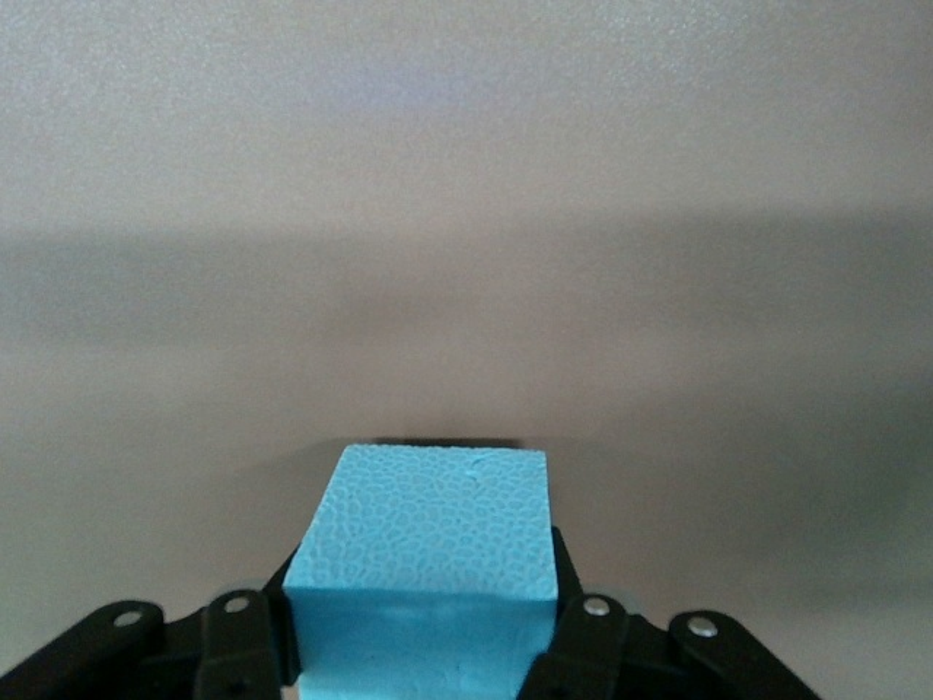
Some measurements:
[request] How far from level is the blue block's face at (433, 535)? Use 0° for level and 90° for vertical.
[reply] 84 degrees.
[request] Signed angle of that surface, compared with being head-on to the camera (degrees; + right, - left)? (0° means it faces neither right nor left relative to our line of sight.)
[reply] 0
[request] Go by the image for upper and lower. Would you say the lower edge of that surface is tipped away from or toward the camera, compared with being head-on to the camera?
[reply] Toward the camera.
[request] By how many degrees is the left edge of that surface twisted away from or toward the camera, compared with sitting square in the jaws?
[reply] 4 degrees toward the camera.
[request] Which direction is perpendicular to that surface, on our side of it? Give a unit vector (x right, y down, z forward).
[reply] x=0.04, y=-0.90, z=-0.44
